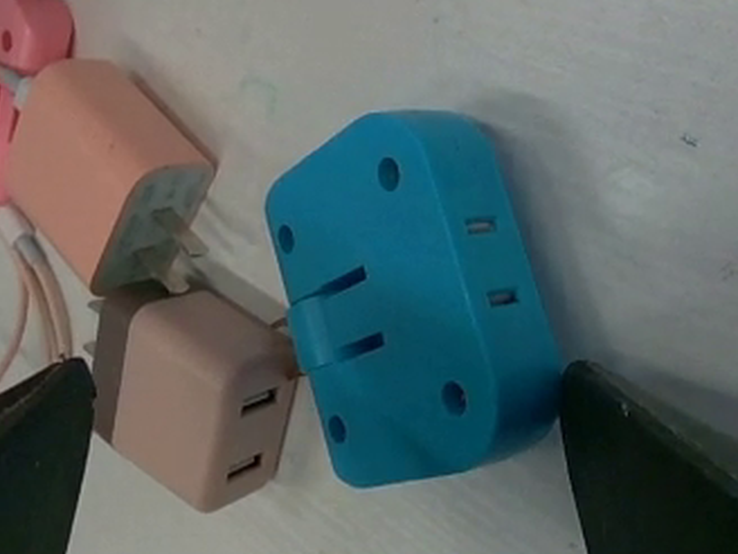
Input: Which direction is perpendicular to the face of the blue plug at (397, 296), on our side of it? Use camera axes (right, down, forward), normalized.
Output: (-0.73, 0.14, -0.67)
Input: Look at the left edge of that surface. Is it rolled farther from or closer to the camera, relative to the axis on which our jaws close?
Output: Farther
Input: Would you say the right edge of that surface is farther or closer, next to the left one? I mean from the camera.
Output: Closer
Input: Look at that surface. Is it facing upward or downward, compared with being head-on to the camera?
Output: Down
